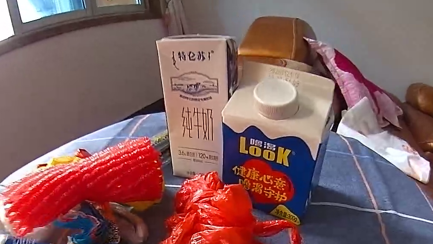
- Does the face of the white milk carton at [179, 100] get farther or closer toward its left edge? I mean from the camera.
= Farther
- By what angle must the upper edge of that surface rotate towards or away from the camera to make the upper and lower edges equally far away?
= Turn it 18° away from the camera
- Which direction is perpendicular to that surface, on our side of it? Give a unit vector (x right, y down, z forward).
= x=-0.30, y=0.34, z=-0.89
